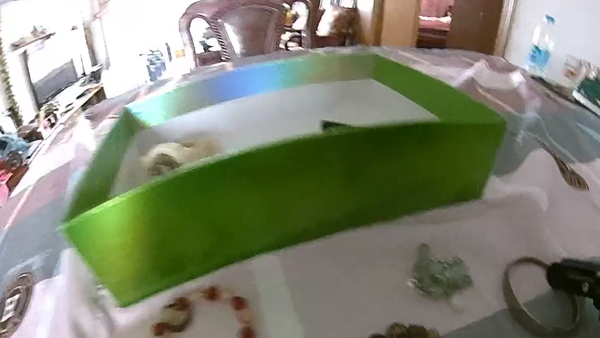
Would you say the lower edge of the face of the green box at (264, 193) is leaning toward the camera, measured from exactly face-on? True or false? false
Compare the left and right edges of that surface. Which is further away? right
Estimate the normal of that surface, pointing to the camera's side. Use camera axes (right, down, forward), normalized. (0.28, 0.47, -0.84)
